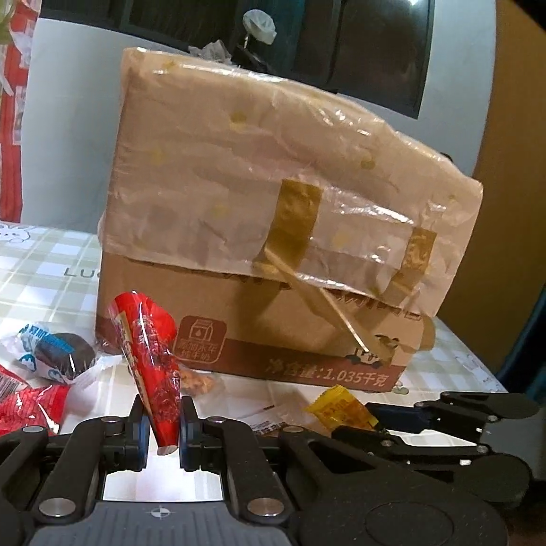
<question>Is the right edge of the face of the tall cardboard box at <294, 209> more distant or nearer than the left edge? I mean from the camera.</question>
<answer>more distant</answer>
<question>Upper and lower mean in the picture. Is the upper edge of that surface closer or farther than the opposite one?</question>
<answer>closer</answer>
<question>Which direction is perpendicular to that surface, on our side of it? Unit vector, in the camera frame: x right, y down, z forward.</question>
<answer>x=0.21, y=0.45, z=-0.87</answer>
